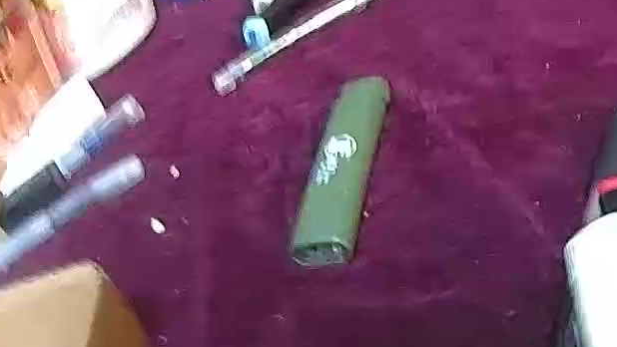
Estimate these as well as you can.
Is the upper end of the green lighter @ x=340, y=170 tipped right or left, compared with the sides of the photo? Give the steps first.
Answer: Ends: upper x=370, y=73; lower x=317, y=268
Result: Right.
